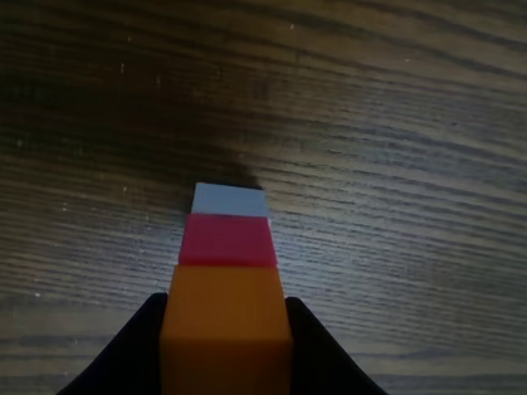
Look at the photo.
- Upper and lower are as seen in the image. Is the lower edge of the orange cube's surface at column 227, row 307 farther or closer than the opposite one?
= closer
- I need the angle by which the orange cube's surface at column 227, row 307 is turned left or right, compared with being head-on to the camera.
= 6° right
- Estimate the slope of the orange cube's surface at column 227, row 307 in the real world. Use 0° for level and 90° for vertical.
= 85°
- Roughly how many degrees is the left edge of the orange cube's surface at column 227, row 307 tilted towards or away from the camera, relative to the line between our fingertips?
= 4° towards
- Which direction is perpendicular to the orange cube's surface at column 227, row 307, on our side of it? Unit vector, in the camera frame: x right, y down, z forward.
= x=0.10, y=-0.90, z=-0.42
